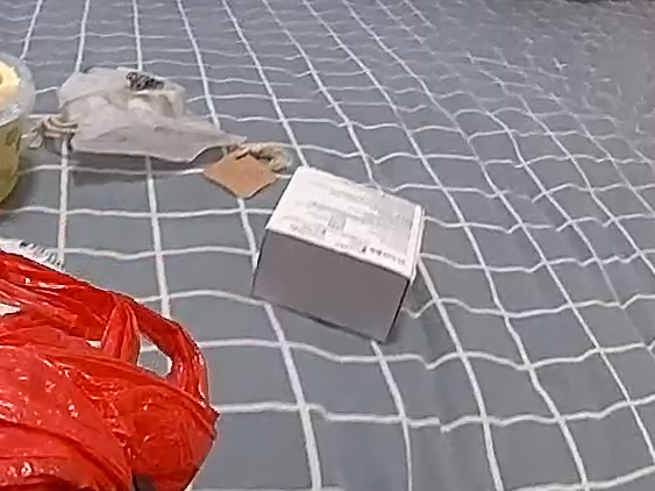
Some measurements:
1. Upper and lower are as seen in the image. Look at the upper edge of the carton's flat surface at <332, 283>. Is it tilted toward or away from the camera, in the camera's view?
toward the camera
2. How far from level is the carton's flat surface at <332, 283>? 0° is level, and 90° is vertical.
84°
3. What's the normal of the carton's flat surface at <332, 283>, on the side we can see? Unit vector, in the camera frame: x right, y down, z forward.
x=-0.17, y=0.43, z=-0.88
